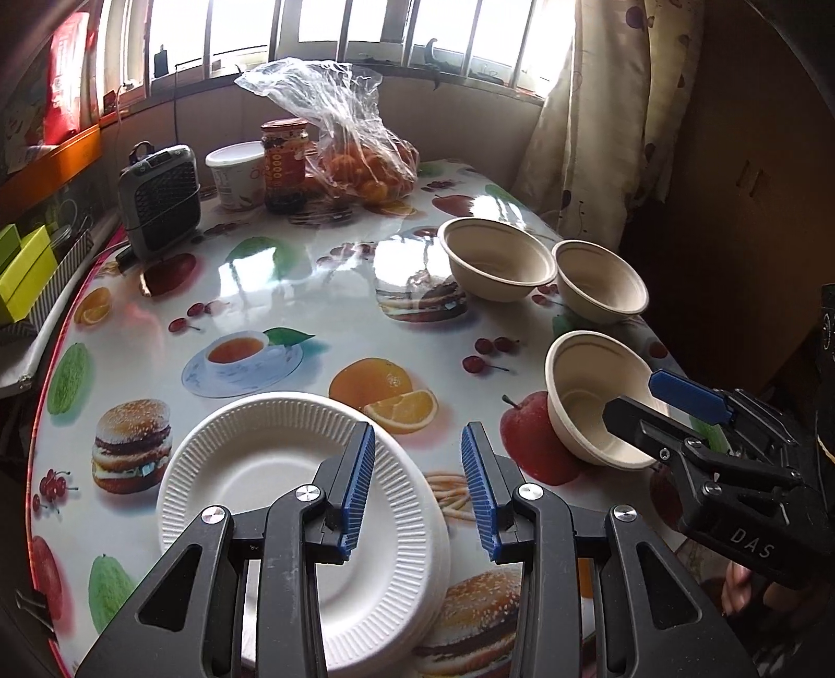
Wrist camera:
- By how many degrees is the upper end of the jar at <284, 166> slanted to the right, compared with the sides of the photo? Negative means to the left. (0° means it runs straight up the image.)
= 1
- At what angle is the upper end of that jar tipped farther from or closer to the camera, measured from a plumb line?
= 1 degree farther from the camera
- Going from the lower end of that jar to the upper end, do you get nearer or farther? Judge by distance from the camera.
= nearer
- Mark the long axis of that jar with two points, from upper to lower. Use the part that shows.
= <286, 118> and <284, 213>
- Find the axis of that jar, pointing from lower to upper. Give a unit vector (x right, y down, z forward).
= [0.19, -0.68, -0.71]
